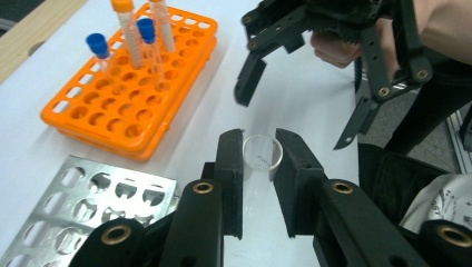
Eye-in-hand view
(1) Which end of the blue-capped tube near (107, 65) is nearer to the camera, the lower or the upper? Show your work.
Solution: Ends: lower (121, 93); upper (92, 34)
Axis, upper to lower (right, down, forward): x=-0.22, y=0.29, z=0.93
Result: upper
